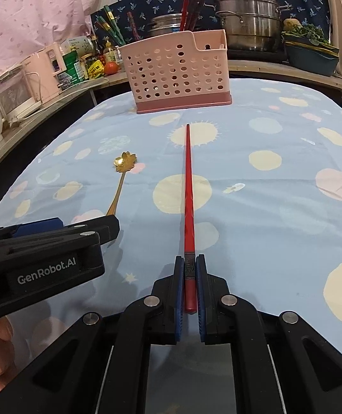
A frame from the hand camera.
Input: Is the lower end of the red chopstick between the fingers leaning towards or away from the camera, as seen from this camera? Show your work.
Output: Ends: lower [191, 313]; upper [187, 124]
Axis, upper to lower (right, down, forward): (-0.05, 0.71, -0.70)
Result: towards the camera
